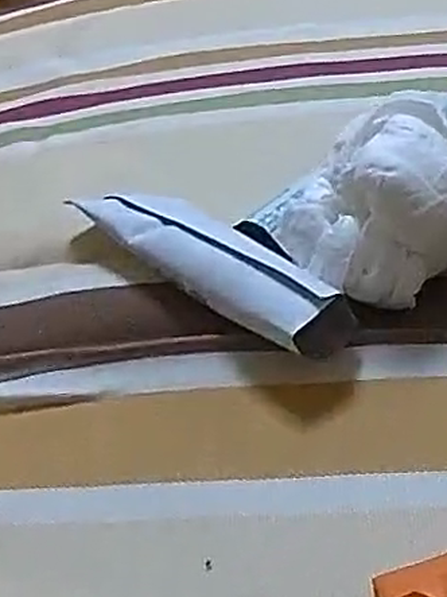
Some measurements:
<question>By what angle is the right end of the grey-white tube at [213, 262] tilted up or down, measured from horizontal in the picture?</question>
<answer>30° down</answer>
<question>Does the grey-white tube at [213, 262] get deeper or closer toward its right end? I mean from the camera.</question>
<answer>closer</answer>
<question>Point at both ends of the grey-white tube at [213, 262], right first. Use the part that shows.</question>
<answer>[347, 341] and [79, 185]</answer>
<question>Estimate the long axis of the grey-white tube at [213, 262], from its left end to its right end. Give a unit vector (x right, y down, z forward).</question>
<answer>(0.61, 0.38, -0.70)</answer>
